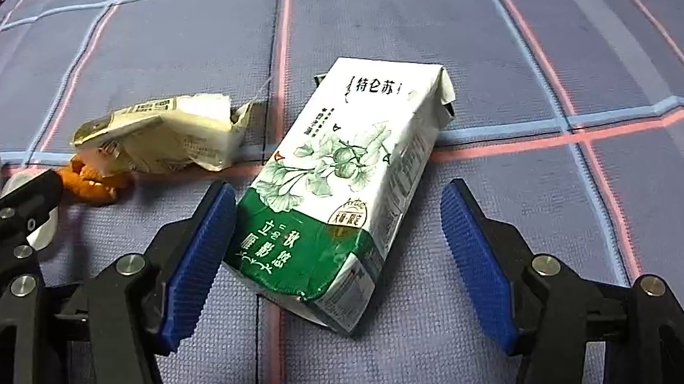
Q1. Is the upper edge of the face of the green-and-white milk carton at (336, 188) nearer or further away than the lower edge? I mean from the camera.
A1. Further away

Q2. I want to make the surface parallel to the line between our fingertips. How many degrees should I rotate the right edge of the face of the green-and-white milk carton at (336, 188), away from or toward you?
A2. Turn it away from me by 13°

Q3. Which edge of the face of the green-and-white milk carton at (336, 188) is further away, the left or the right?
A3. The left edge

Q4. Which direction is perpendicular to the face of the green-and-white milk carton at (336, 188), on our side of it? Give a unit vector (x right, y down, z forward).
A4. x=-0.21, y=-0.54, z=-0.82

